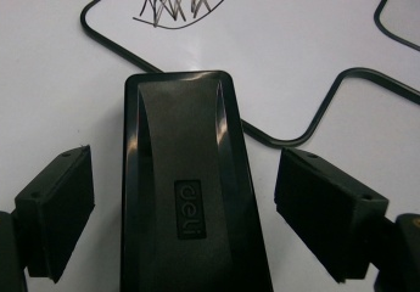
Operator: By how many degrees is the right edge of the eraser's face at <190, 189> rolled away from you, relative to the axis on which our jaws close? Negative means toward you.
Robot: 0
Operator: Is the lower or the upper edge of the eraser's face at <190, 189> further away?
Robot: the upper edge
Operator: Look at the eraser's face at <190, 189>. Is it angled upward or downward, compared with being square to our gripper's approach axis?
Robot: upward
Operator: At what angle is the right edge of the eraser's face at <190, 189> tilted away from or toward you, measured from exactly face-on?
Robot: away from me by 6 degrees
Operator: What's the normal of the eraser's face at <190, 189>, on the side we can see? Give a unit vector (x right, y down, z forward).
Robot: x=0.17, y=-0.44, z=-0.88
